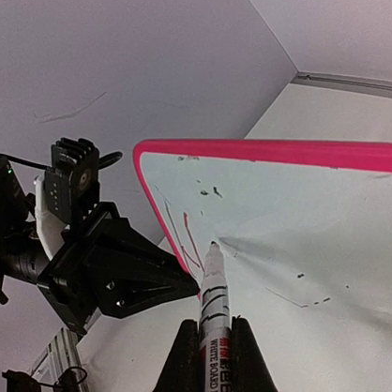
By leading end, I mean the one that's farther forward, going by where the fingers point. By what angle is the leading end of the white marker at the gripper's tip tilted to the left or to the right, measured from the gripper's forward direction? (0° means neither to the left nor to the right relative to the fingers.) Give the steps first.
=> Ends: upper (215, 242); lower (214, 391)
Axis, lower to upper (right, down, forward): x=0.06, y=-0.31, z=0.95
Fingers: x=0.05, y=-0.52, z=0.85
Result: 0°.
